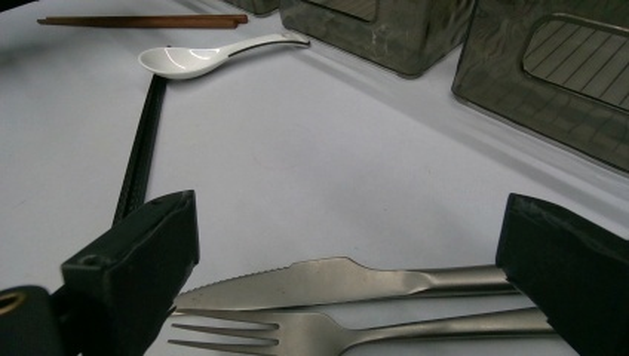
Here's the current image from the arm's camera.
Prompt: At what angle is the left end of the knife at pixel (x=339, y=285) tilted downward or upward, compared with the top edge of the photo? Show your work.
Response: Ends: left (x=175, y=293); right (x=512, y=276)
Result: Down by 3 degrees.

